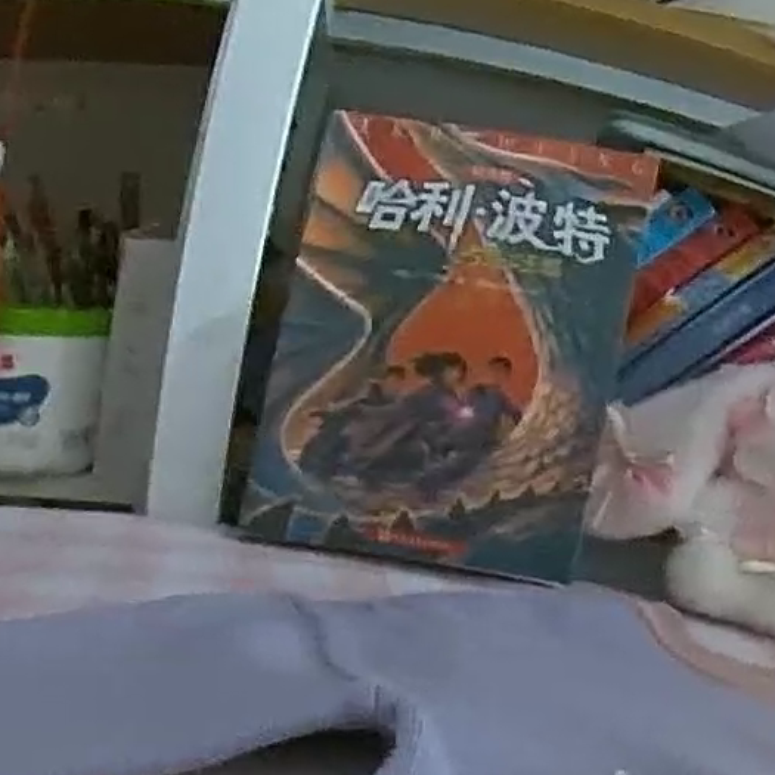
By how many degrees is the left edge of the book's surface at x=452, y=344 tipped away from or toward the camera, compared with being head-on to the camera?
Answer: 4° away
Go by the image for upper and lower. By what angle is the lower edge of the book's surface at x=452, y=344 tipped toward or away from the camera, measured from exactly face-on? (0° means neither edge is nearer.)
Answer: 14° toward
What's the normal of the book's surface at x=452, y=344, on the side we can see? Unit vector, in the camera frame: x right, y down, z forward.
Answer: [-0.12, -0.20, -0.97]
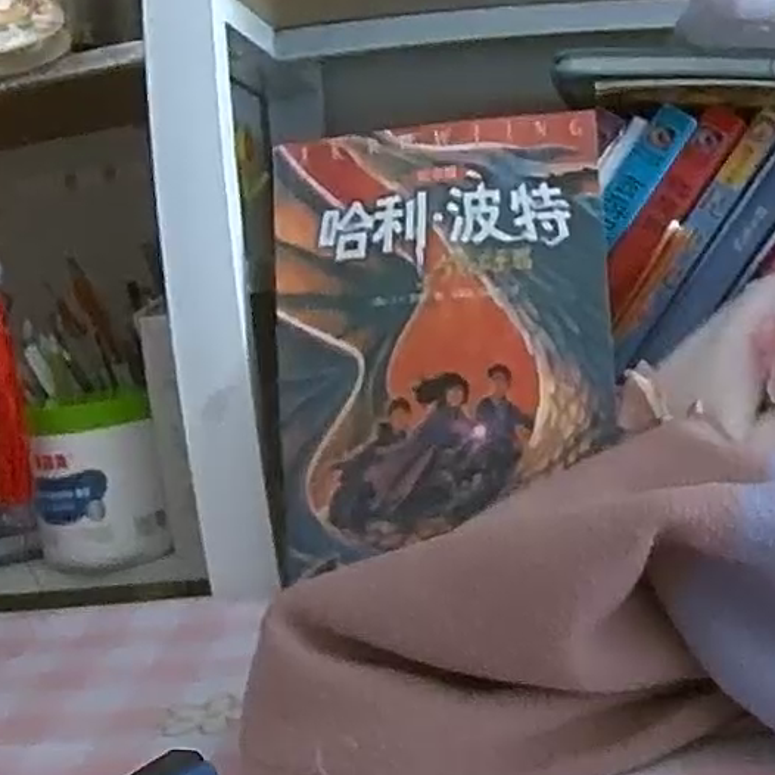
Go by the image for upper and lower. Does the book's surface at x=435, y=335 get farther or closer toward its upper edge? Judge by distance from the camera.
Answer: farther
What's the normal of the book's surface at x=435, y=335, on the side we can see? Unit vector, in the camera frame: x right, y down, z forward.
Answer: [-0.34, -0.12, -0.93]
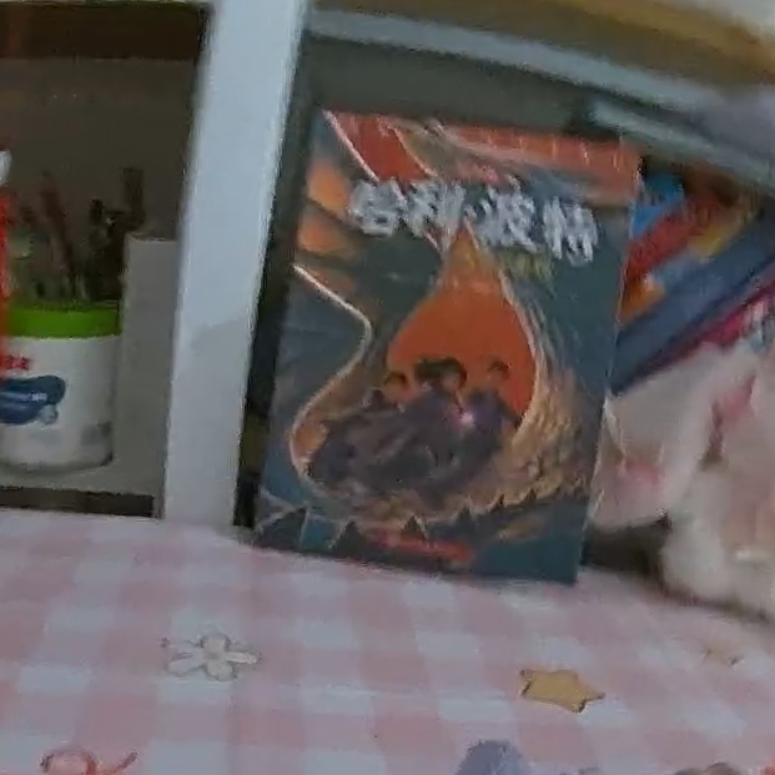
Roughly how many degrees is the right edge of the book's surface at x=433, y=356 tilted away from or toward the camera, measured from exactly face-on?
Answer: 4° toward
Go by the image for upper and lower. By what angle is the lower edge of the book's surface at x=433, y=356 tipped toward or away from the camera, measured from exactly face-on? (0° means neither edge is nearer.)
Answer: 8° toward
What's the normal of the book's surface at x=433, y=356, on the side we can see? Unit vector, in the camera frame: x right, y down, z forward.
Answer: [-0.12, -0.11, -0.99]
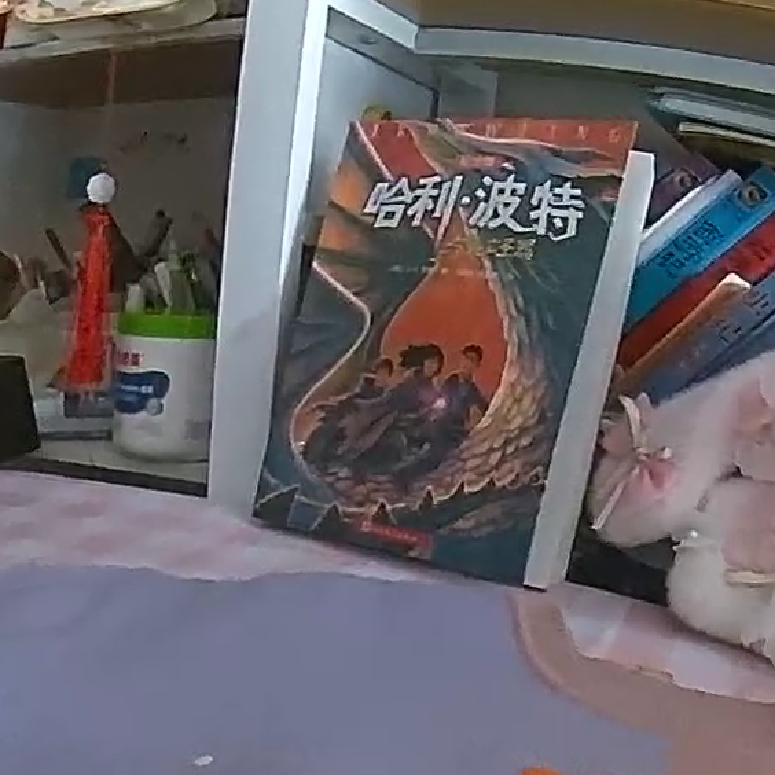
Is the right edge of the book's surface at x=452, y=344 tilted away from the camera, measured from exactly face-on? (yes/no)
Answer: no
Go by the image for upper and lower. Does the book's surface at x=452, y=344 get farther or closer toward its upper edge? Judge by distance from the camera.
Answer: farther
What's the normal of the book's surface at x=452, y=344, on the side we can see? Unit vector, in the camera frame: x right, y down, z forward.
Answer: [-0.56, -0.22, -0.80]
